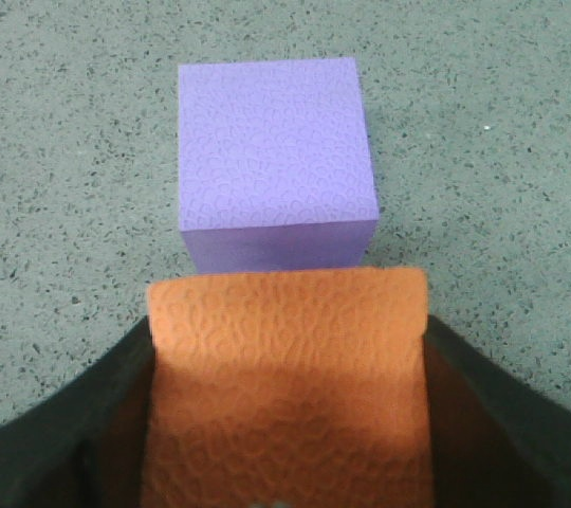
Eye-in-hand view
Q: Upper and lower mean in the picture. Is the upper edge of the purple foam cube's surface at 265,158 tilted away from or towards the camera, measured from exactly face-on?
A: away
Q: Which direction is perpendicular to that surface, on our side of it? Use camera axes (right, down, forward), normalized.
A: (0.01, -0.35, -0.94)
